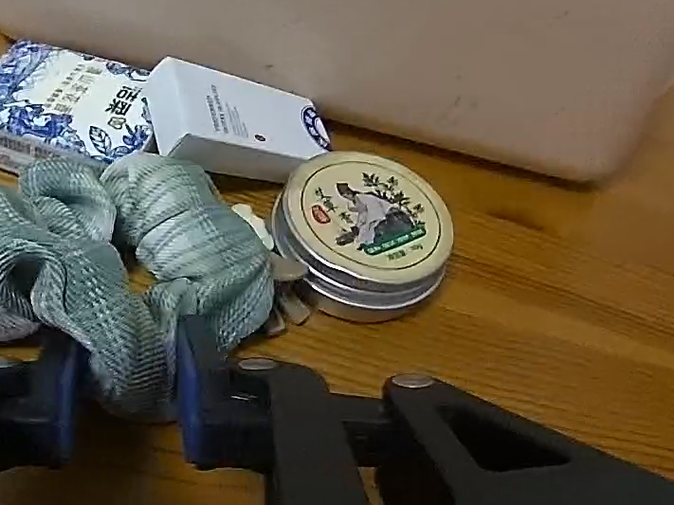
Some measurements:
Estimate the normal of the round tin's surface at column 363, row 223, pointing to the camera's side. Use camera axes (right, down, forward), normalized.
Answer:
x=0.25, y=-0.64, z=-0.72
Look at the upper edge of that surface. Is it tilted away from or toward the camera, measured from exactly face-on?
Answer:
away
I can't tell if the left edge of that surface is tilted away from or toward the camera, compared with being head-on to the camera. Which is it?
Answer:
toward
